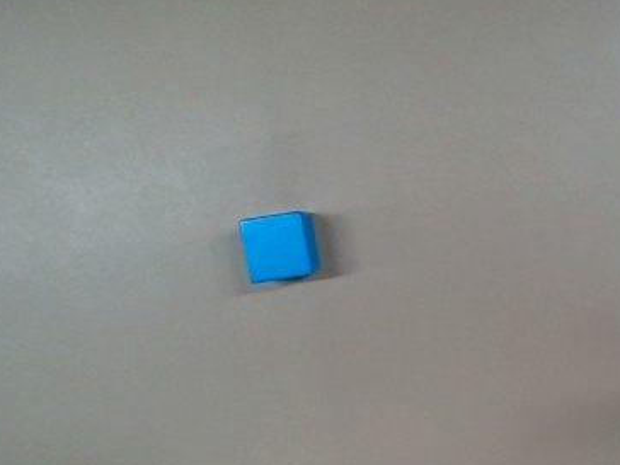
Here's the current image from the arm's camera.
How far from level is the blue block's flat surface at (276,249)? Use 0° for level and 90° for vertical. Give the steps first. Normal (right, down, forward): [-0.15, 0.02, -0.99]
Up: [-0.17, 0.03, -0.99]
Result: 1 deg
